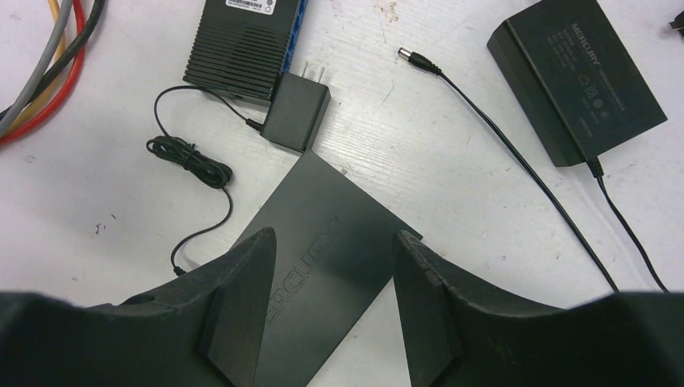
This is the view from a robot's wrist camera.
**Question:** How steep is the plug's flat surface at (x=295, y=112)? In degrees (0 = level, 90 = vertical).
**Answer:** 1°

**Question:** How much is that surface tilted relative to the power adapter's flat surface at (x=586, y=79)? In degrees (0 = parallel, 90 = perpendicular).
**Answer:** 1°

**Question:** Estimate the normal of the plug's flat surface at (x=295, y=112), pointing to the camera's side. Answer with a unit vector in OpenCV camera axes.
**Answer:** [-0.05, -0.02, -1.00]

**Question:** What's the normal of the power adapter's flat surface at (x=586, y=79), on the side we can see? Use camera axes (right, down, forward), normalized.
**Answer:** [-0.07, -0.03, -1.00]

